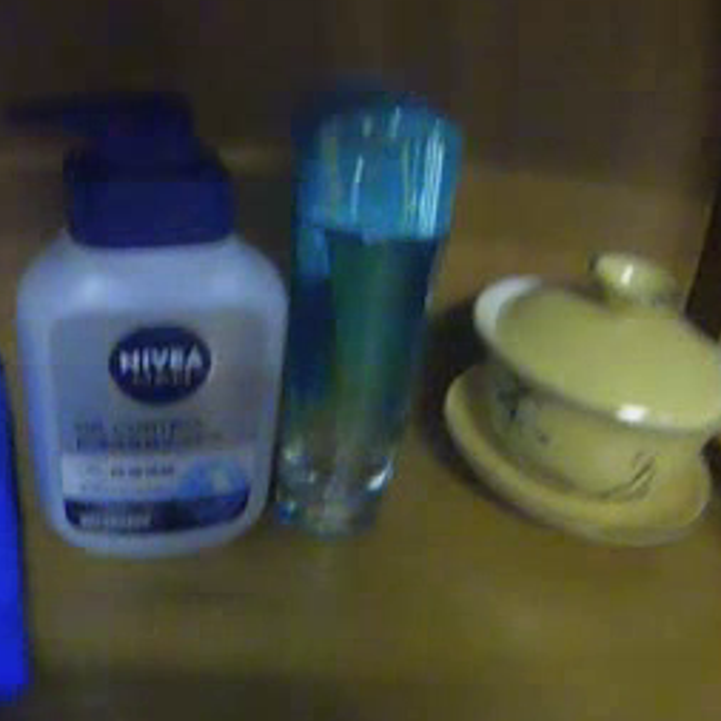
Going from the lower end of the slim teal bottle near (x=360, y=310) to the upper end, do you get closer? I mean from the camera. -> Yes.
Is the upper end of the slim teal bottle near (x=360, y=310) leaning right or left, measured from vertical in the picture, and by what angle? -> Right by 7 degrees.
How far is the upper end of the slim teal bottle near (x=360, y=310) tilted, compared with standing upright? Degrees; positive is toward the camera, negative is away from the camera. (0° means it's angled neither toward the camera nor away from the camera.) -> 3
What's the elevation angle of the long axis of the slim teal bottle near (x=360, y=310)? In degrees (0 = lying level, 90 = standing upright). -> 87 degrees.
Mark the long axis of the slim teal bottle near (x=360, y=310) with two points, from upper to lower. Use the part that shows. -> (x=374, y=89) and (x=322, y=533)
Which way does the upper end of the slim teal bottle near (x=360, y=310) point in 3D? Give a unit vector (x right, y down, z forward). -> x=0.13, y=-0.79, z=-0.60
